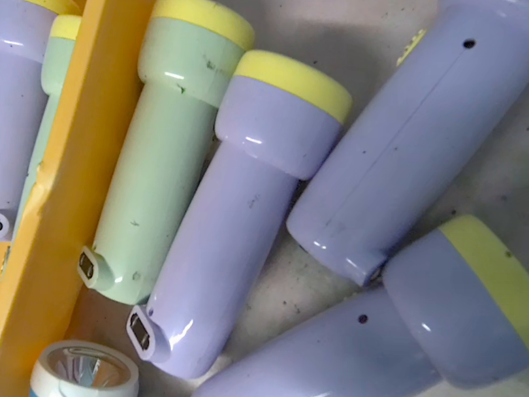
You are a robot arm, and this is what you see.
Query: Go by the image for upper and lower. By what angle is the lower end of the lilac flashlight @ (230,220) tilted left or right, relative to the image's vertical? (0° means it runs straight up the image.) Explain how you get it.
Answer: Ends: lower (161,370); upper (303,63)
Result: 25 deg left.
